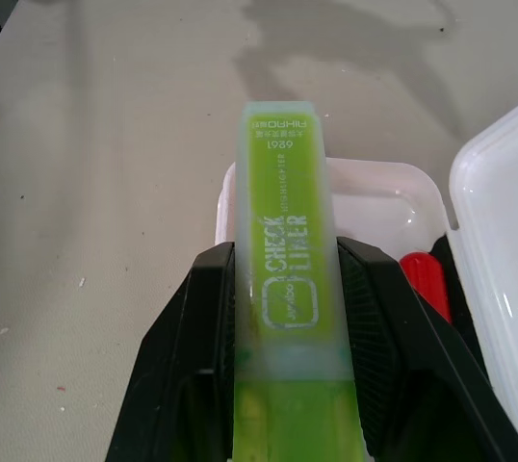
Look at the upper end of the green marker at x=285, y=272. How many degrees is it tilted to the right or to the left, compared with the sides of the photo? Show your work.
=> Ends: upper x=277, y=101; lower x=294, y=461
Result: 3° left
